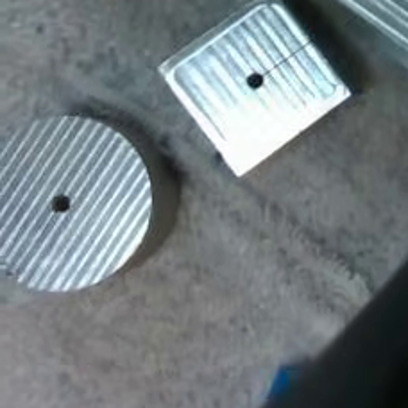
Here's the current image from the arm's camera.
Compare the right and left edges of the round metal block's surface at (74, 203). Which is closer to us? right
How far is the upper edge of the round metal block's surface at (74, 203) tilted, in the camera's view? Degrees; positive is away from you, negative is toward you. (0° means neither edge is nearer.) -3
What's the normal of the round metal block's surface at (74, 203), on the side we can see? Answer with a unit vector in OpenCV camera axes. x=-0.24, y=0.06, z=-0.97
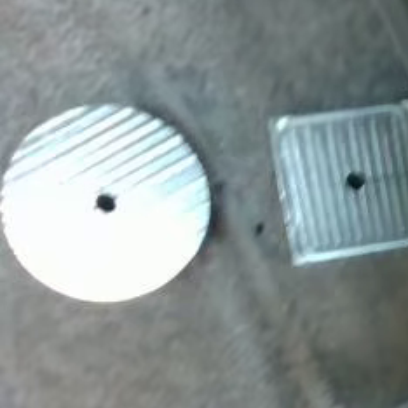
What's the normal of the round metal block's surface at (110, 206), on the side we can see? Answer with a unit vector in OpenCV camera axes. x=-0.02, y=-0.05, z=-1.00
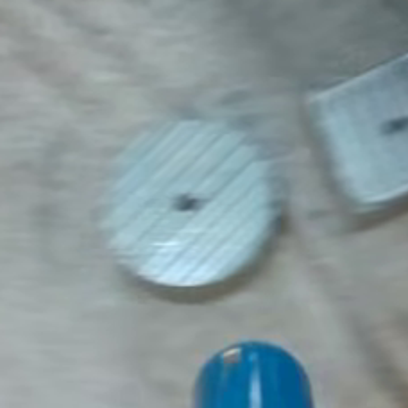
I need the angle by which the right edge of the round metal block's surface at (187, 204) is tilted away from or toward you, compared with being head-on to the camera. toward by 7°
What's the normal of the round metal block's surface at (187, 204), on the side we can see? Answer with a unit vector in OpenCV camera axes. x=-0.10, y=-0.26, z=-0.96
